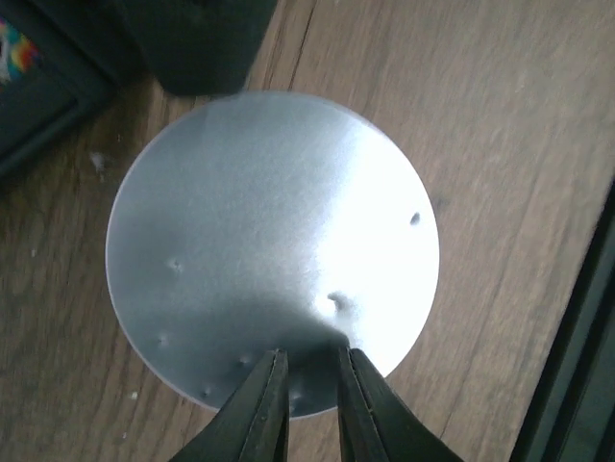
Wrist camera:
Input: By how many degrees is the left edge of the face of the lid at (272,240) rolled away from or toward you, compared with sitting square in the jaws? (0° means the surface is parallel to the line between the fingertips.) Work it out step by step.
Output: Normal (right, down, forward): (0.02, 0.10, -1.00)
Line between the fingertips: (1.00, -0.01, -0.02)
Result: toward me by 2°
